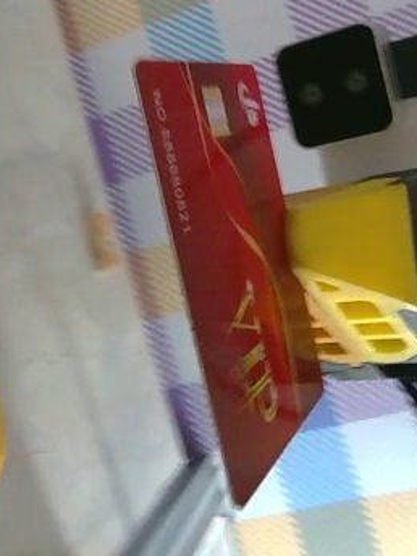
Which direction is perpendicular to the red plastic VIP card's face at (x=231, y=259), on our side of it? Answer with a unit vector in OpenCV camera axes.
x=0.84, y=-0.08, z=-0.53
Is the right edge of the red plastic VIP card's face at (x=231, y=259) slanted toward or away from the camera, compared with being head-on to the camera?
away
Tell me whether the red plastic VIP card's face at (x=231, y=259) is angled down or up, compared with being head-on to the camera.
up
